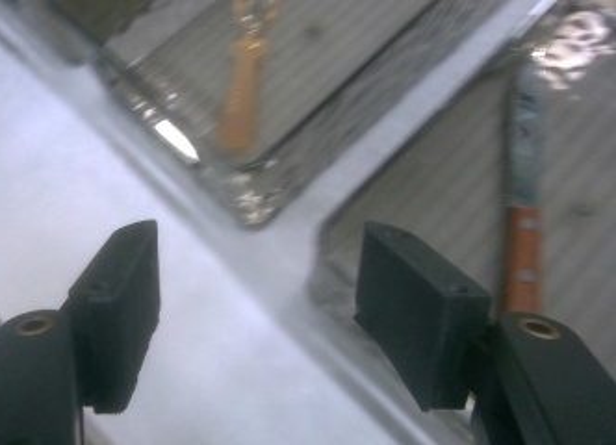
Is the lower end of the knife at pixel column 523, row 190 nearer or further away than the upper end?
nearer

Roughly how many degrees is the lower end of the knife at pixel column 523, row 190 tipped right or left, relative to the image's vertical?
1 deg left

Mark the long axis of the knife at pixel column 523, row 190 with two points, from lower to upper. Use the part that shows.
column 522, row 312 and column 525, row 62

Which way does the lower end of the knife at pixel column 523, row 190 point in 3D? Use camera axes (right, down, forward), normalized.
x=-0.20, y=0.88, z=-0.42

